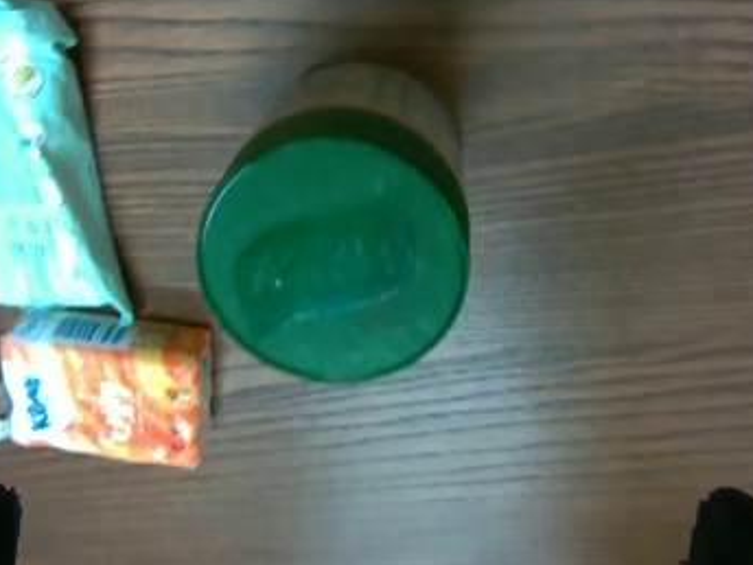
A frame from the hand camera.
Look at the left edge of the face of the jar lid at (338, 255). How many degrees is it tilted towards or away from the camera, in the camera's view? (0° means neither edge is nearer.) away by 7 deg
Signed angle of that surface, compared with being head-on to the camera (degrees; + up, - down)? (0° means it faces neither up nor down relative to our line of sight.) -26
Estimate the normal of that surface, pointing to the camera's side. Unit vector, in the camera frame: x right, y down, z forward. [-0.06, 0.46, -0.88]
